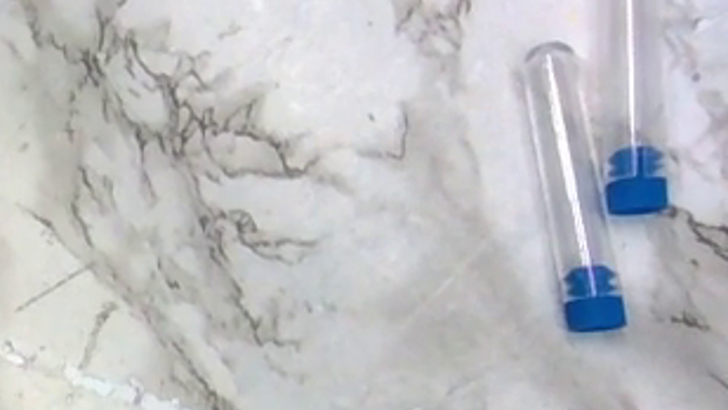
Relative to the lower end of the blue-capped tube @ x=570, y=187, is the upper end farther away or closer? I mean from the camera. Farther away
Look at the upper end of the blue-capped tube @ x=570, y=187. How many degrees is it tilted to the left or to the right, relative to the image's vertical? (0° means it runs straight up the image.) To the left by 10°
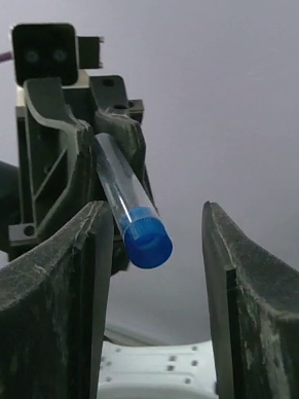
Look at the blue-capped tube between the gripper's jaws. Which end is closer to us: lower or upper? The lower end
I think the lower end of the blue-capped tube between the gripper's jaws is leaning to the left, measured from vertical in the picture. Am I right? No
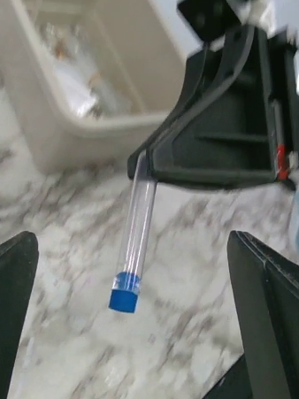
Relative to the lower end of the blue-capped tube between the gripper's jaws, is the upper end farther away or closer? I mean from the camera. Farther away
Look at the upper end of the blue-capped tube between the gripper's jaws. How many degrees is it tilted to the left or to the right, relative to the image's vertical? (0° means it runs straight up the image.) To the right by 9°
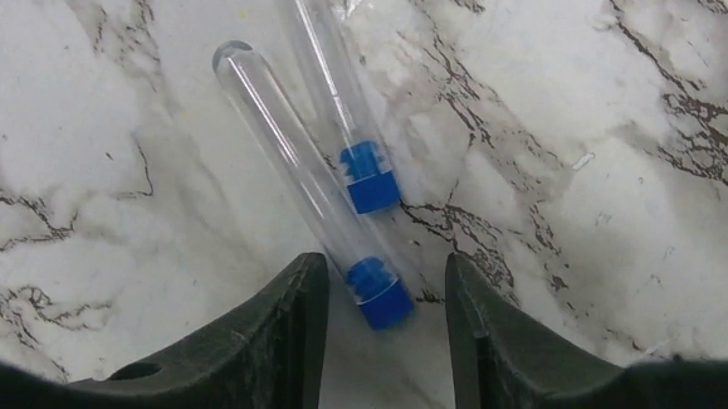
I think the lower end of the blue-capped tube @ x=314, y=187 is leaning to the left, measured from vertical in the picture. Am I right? No
